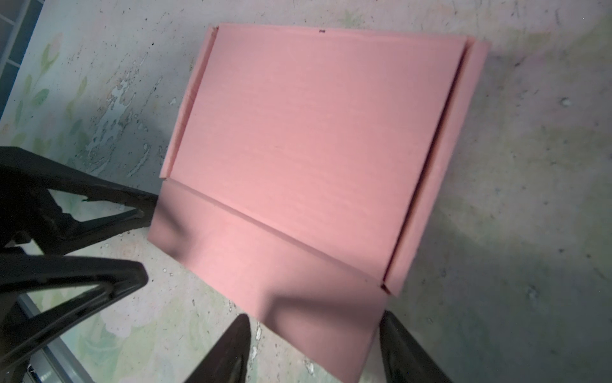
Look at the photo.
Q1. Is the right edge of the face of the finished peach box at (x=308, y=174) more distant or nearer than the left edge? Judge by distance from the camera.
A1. nearer

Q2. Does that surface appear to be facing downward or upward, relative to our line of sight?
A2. upward

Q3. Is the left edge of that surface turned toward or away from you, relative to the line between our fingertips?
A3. away from me

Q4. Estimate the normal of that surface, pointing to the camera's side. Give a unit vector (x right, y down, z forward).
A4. x=-0.37, y=-0.18, z=-0.91

